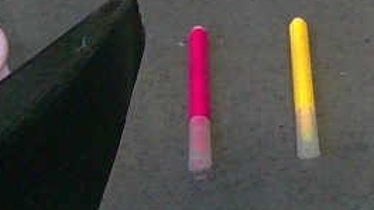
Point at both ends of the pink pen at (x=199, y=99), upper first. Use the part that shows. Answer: (x=198, y=25) and (x=200, y=178)
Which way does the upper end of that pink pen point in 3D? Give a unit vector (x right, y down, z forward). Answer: (-0.02, -0.77, 0.63)
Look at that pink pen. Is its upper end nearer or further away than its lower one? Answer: further away
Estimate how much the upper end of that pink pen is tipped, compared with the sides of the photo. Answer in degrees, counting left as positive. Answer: 0
